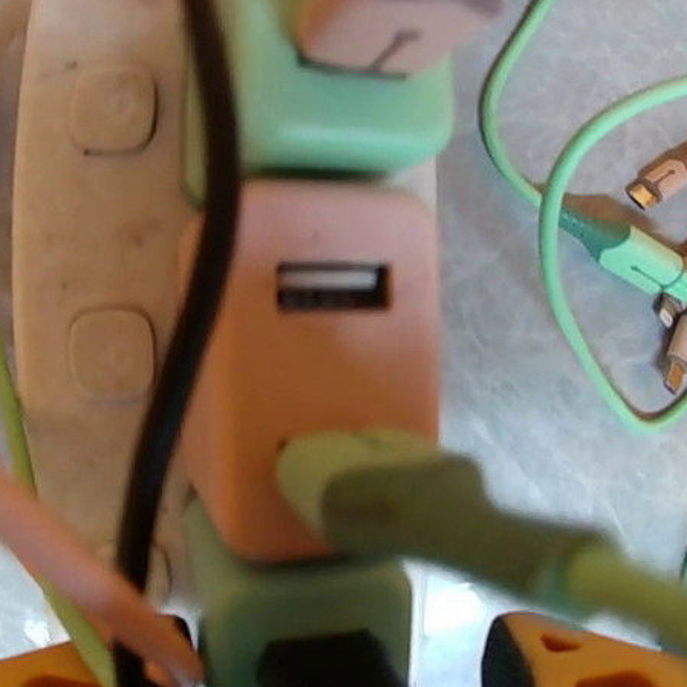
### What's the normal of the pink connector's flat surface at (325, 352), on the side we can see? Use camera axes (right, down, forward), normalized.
x=0.28, y=0.05, z=-0.96

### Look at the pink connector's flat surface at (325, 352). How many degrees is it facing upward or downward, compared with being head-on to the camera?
4 degrees downward.

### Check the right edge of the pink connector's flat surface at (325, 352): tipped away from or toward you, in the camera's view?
Away from me.

